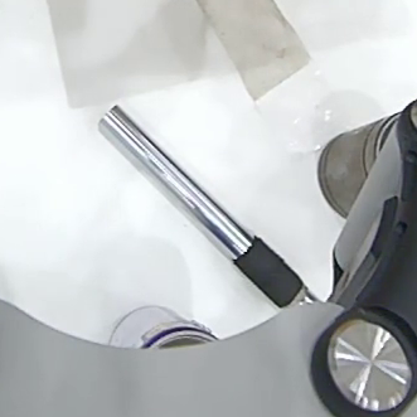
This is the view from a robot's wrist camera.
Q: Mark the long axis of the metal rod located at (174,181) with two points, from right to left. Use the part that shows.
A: (248,251) and (103,115)
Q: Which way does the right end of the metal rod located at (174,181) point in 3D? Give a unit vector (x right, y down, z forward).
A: x=0.75, y=0.65, z=0.13
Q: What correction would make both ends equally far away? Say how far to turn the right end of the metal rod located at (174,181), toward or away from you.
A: Turn it 4 degrees toward me.
